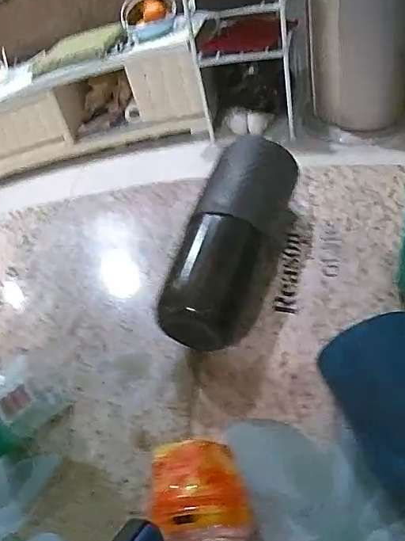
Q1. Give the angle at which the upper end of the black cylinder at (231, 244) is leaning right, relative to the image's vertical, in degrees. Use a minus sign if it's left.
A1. 18

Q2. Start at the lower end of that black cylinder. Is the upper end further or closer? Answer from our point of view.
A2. further

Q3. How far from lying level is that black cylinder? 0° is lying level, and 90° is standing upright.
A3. 10 deg

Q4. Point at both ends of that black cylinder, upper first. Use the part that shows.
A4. (268, 139) and (200, 351)

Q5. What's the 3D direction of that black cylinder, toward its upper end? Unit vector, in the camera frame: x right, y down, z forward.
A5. (0.27, -0.87, 0.41)

